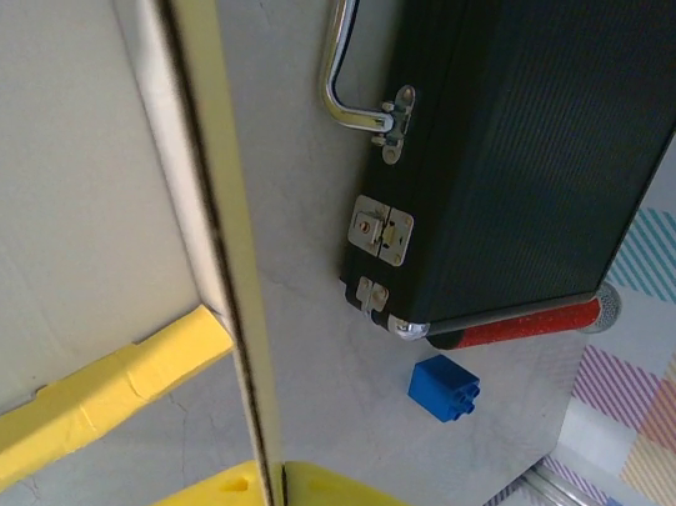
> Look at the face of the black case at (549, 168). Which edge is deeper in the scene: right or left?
right
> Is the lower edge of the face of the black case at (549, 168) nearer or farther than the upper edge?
farther
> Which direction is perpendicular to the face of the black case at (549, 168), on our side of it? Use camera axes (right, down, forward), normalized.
x=0.62, y=0.37, z=-0.70
